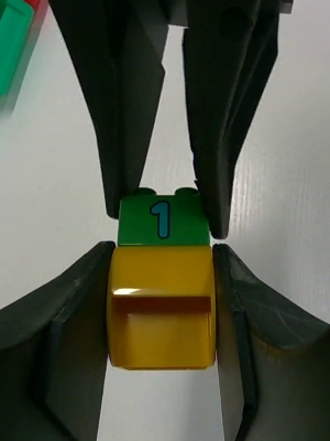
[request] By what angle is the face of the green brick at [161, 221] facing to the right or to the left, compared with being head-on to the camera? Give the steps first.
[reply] Normal (right, down, forward): (-0.05, -0.57, -0.82)
Result: Left by 4°.
